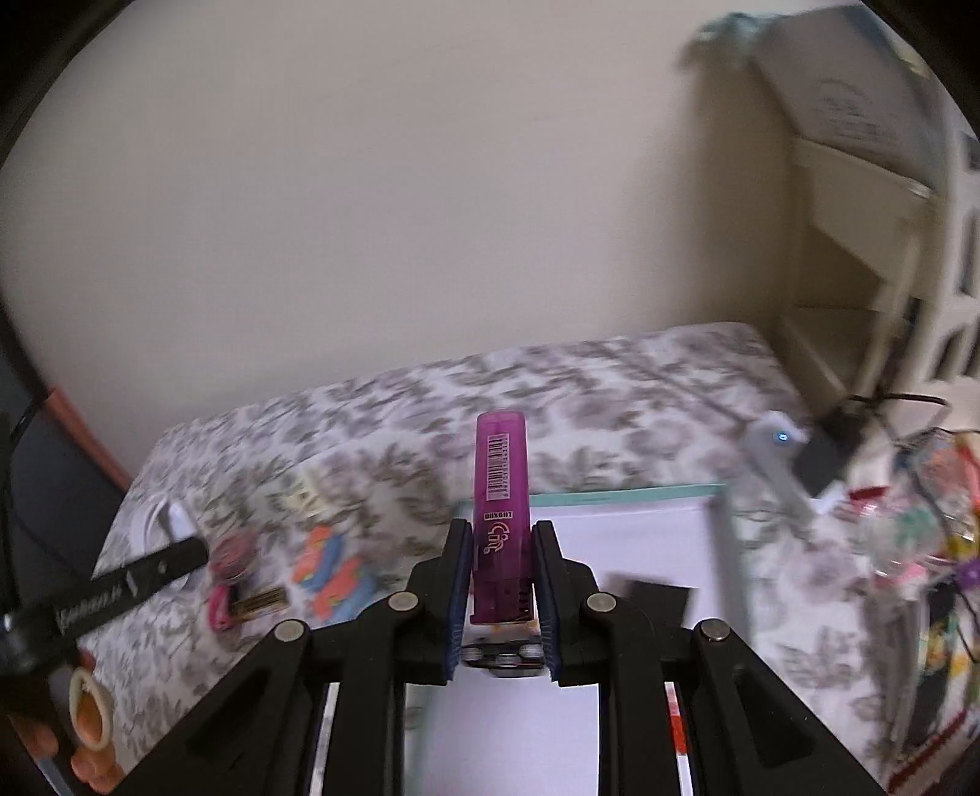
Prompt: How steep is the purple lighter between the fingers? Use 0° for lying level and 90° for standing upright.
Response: 9°

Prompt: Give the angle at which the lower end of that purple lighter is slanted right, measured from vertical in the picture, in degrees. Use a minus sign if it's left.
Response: -1

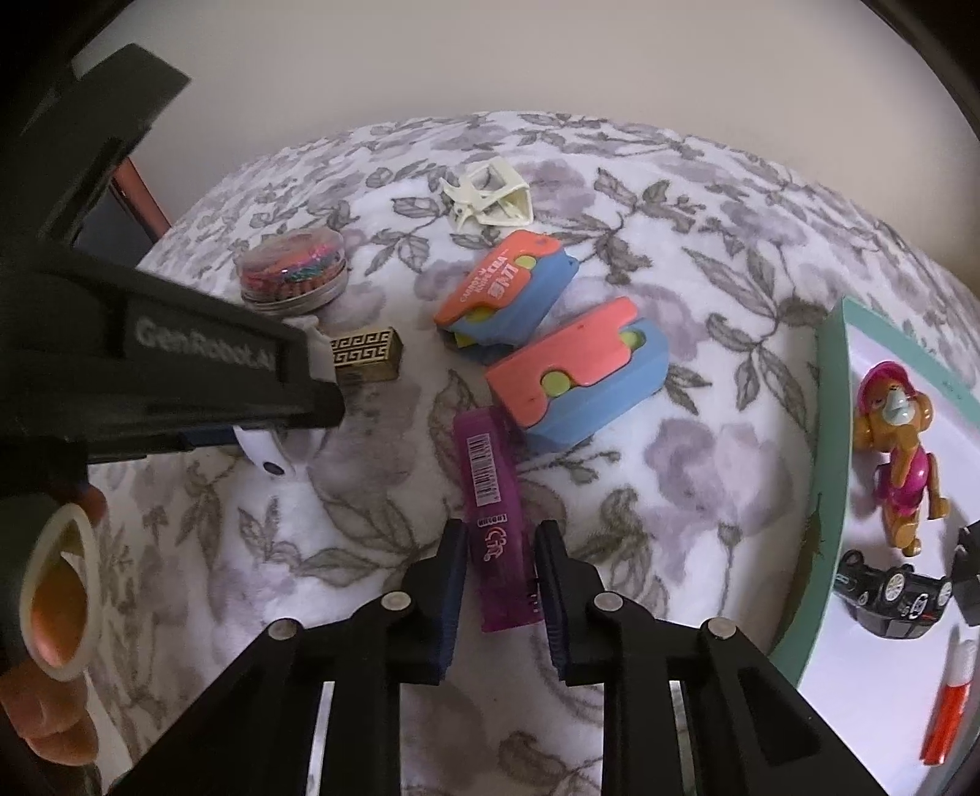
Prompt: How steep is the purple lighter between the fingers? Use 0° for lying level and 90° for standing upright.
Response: 0°

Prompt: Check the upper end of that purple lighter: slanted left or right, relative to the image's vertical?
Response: Left

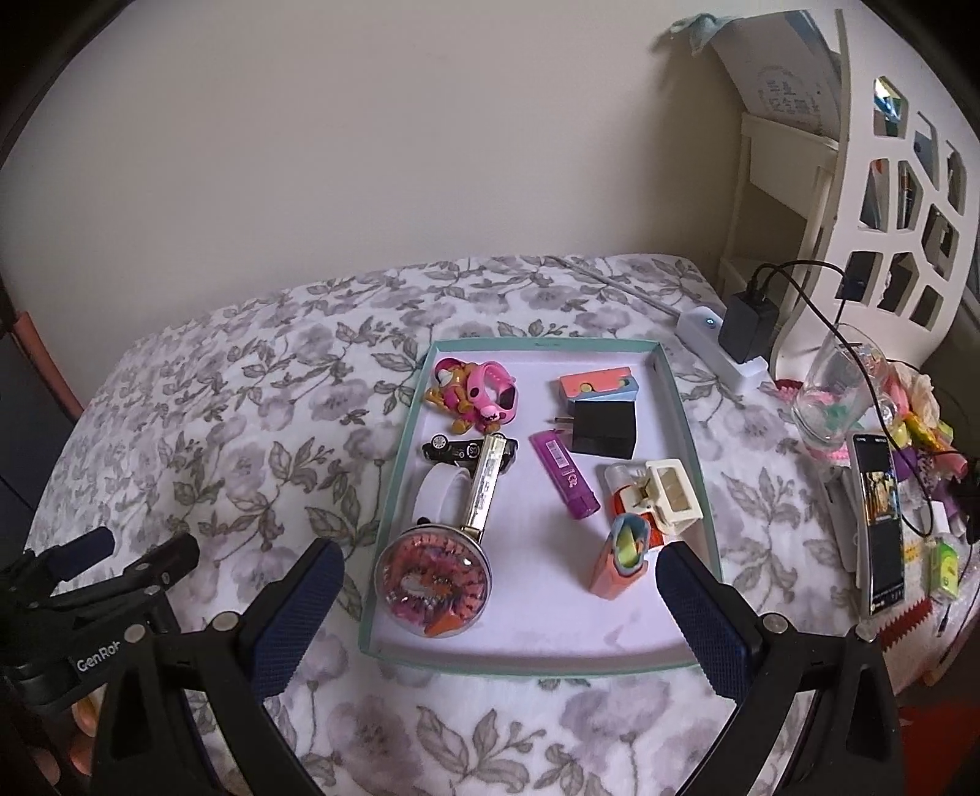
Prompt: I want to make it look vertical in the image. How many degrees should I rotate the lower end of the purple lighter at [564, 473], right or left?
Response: Turn it 31° left

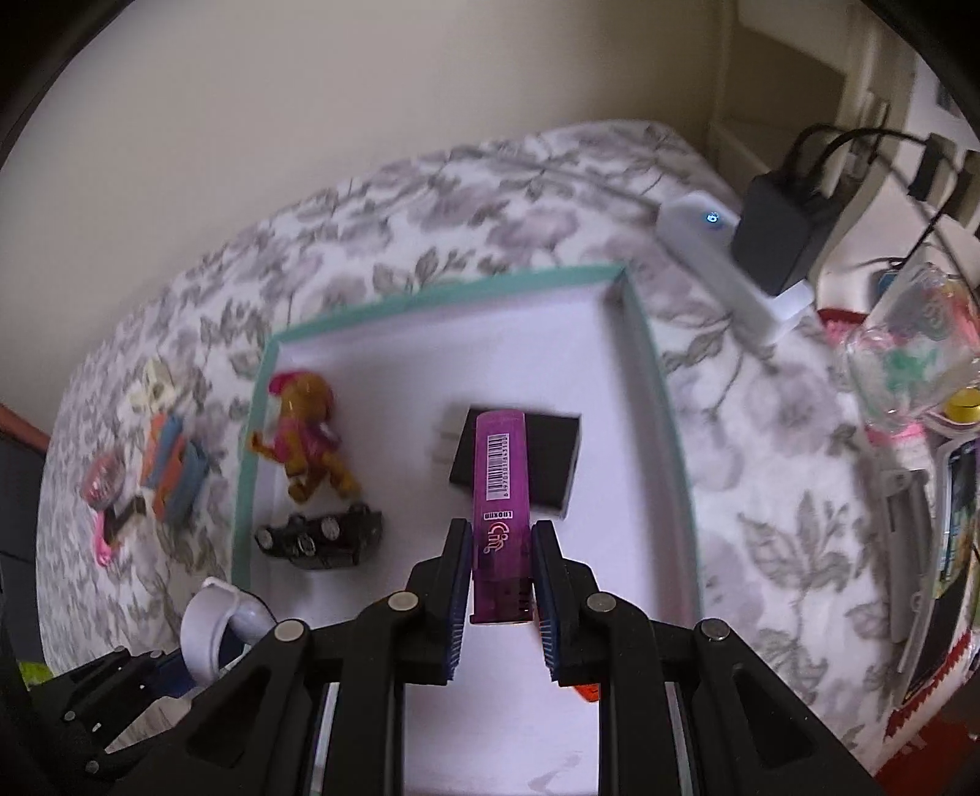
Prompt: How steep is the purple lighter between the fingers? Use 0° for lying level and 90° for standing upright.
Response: 7°

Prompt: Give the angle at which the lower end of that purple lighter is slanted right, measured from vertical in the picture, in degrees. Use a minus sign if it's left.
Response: 3

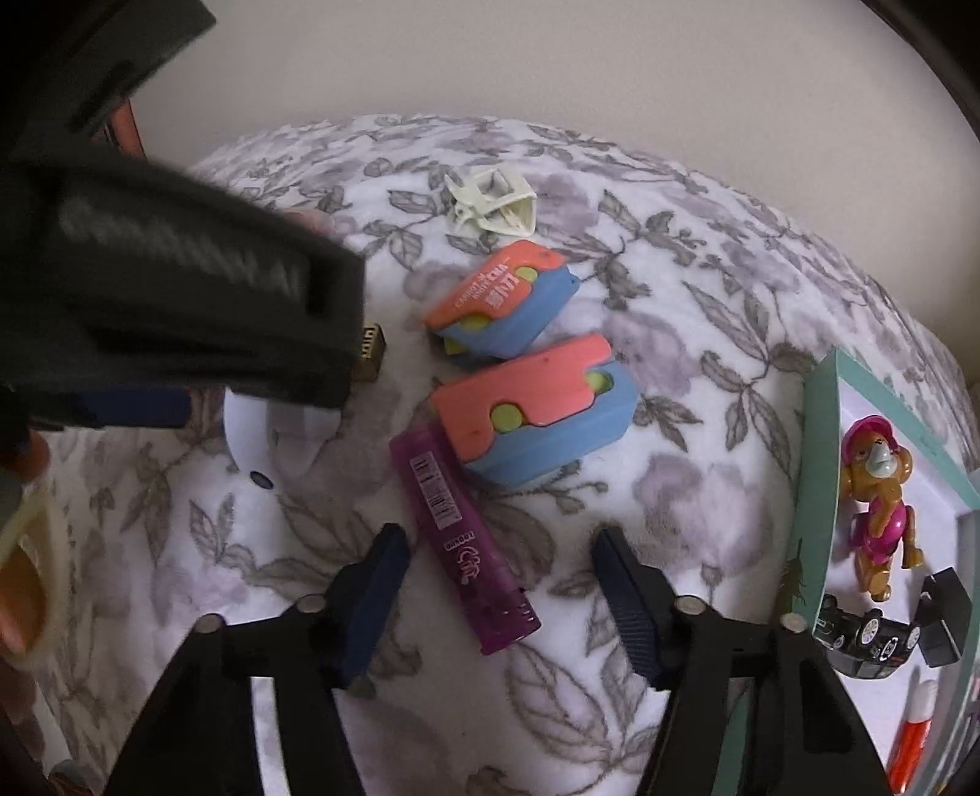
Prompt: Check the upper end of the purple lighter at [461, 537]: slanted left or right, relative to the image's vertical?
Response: Left

